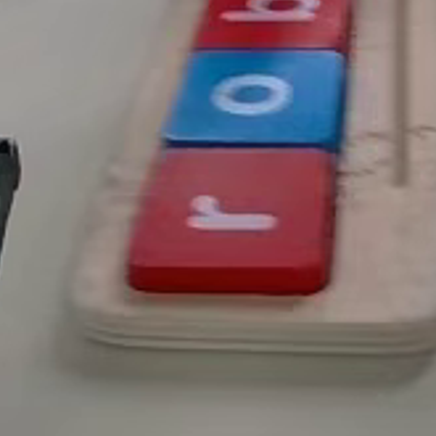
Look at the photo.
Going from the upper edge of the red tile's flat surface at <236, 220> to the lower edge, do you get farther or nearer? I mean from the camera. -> Nearer.
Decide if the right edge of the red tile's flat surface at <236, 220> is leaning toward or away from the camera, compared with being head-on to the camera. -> Toward the camera.
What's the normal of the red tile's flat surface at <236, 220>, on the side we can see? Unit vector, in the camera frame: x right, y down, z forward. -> [-0.12, -0.75, -0.65]
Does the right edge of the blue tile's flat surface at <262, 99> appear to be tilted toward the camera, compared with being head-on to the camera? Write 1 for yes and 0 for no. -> 1
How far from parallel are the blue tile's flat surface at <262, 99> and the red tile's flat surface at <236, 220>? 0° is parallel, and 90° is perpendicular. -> 2°.
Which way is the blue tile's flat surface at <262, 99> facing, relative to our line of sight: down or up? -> Up.
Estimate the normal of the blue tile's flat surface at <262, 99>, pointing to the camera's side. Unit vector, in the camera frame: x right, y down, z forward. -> [-0.12, -0.76, -0.63]
